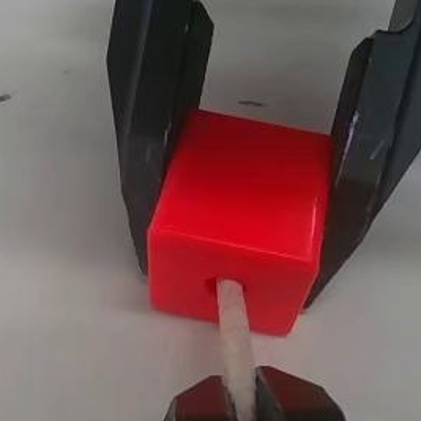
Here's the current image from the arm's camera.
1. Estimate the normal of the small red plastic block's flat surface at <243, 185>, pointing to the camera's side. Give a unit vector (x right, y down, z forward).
x=0.05, y=-0.65, z=-0.76
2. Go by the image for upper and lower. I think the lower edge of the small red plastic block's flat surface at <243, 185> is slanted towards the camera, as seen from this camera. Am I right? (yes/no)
yes
